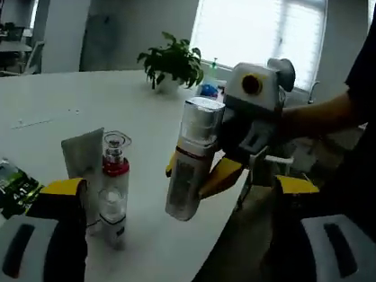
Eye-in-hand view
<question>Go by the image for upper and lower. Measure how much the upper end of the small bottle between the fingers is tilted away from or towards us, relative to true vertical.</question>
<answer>Away from us by 5°.</answer>
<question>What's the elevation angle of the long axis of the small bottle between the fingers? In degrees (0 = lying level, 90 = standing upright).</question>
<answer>84°.</answer>
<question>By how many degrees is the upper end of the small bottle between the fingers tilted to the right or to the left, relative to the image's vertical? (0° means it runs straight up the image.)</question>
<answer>To the right by 13°.</answer>
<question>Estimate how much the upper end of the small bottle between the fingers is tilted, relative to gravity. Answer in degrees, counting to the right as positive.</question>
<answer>-4</answer>
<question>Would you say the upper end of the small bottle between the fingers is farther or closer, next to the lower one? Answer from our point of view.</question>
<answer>Closer.</answer>
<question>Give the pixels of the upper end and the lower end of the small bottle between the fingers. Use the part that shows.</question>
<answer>(205, 98) and (177, 219)</answer>
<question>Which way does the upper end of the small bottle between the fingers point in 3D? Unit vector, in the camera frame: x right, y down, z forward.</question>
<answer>[0.18, -0.91, -0.37]</answer>
